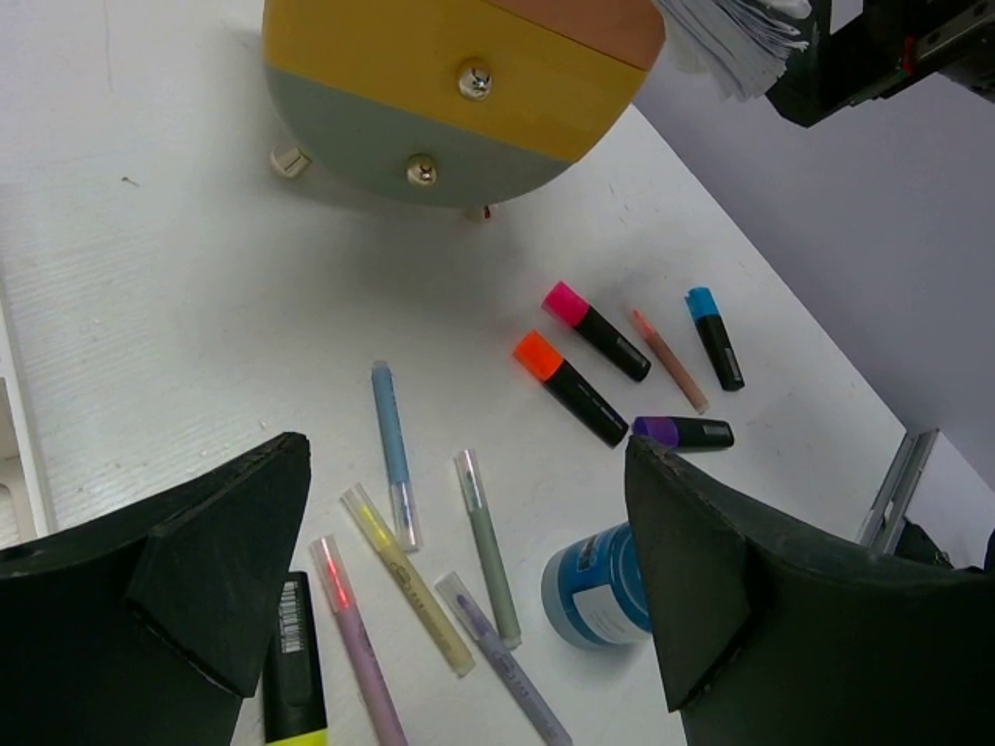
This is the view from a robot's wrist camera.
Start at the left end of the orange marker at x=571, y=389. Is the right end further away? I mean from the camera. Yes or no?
yes
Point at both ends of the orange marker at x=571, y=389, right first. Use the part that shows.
x=623, y=438 and x=520, y=342
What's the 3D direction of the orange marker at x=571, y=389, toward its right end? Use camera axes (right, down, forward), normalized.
(0.73, 0.68, 0.08)
